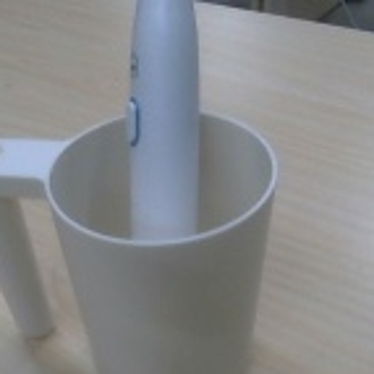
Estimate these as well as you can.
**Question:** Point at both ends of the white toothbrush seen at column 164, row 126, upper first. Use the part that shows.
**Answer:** column 164, row 0 and column 164, row 239

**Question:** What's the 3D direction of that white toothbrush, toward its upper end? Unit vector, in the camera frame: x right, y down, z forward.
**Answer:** x=0.00, y=-0.99, z=-0.14

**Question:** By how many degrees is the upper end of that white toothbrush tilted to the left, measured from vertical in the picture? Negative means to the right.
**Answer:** 0

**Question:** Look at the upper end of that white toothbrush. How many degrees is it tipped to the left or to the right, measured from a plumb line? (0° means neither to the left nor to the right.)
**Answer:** right by 4°

